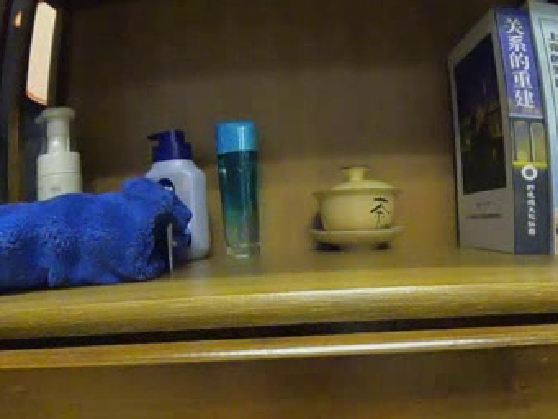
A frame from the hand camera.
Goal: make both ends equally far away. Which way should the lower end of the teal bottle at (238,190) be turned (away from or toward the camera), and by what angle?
turn it 2 degrees toward the camera

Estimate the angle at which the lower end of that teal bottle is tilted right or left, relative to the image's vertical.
4 degrees right

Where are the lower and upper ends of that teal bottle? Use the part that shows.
(243,259) and (235,121)

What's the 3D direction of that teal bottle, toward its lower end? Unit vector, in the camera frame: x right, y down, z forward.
x=0.05, y=1.00, z=0.08

